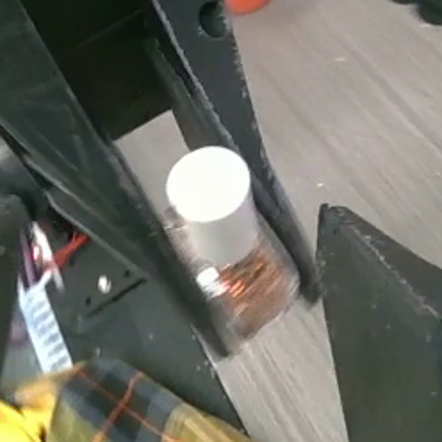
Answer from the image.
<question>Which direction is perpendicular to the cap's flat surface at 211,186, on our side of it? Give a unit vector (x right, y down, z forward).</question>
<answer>[-0.03, -0.44, -0.90]</answer>
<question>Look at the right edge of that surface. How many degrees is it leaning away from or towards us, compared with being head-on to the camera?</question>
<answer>3° towards</answer>
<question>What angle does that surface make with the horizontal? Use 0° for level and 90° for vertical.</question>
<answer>21°</answer>
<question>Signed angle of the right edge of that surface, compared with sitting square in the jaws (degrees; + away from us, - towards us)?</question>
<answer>-5</answer>
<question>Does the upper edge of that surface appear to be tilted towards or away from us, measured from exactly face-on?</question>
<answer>away</answer>
